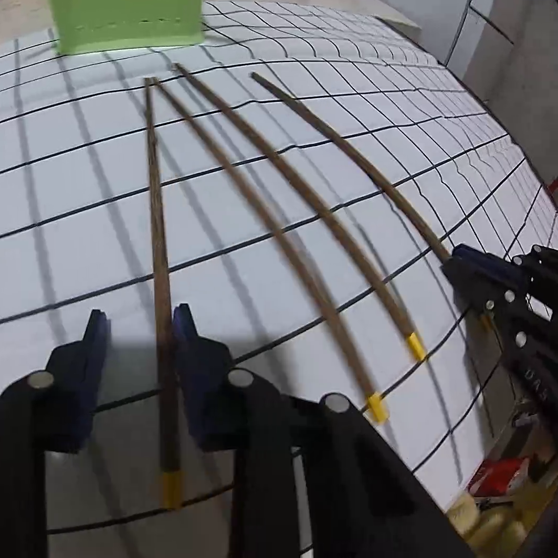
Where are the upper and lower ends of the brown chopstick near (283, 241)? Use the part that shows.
(152, 79) and (383, 421)
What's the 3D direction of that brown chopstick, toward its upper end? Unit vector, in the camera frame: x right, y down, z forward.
x=-0.53, y=-0.82, z=0.20
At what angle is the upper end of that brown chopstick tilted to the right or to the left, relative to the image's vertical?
34 degrees to the left
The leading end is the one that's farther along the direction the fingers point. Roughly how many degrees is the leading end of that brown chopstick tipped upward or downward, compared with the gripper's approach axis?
42 degrees upward
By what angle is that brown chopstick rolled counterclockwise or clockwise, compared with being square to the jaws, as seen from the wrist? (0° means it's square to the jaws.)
31 degrees counterclockwise
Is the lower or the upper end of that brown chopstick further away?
the upper end
